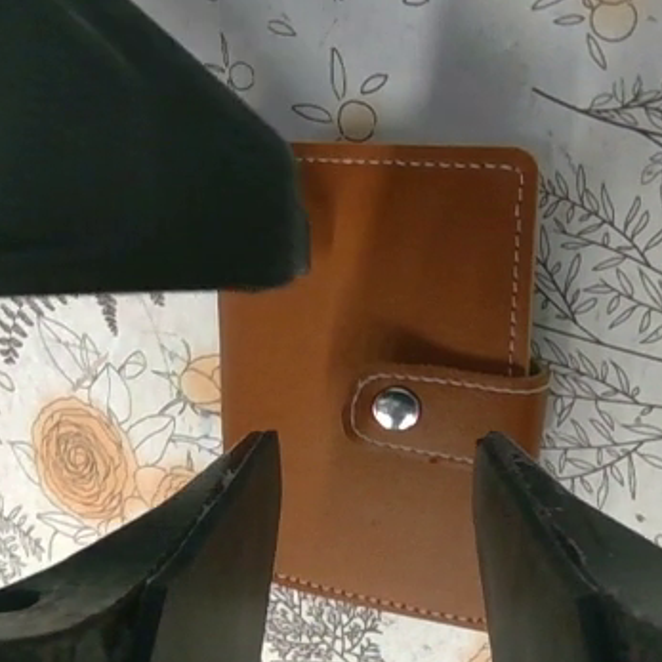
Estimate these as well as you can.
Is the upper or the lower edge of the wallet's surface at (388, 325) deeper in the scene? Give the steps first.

Normal (right, down, forward): x=-0.39, y=0.19, z=-0.90
Result: lower

